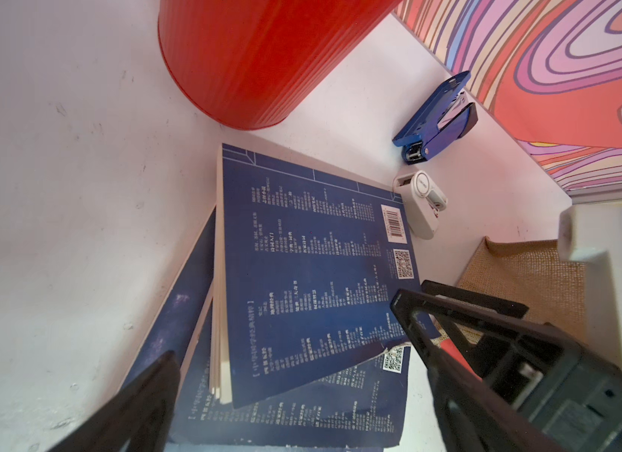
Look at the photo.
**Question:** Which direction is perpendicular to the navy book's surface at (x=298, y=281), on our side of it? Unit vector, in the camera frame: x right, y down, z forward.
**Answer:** [0.62, -0.29, -0.73]

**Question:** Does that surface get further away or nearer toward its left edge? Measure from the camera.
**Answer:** nearer

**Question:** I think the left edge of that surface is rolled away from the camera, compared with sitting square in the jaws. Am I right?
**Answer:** no

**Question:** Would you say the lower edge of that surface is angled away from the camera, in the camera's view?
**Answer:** no

